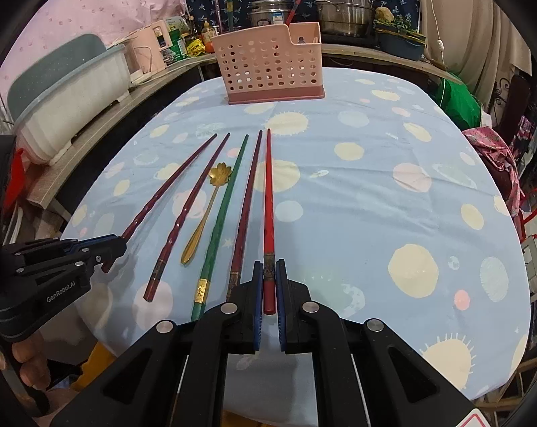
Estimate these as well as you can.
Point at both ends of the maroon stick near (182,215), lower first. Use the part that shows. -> (146,301) and (229,133)
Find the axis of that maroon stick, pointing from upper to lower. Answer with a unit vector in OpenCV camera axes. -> x=-0.20, y=0.80, z=-0.57
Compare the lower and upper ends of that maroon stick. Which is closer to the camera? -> the lower end
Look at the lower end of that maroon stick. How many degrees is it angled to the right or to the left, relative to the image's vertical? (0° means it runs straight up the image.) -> to the left by 26 degrees
